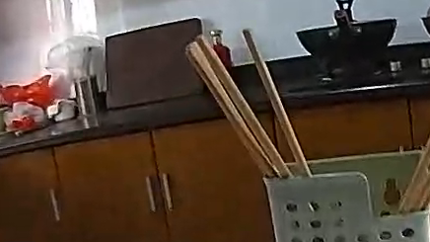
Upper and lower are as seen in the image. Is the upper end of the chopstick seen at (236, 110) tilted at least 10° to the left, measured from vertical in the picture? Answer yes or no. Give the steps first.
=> Ends: upper (191, 41); lower (282, 180)
Result: yes
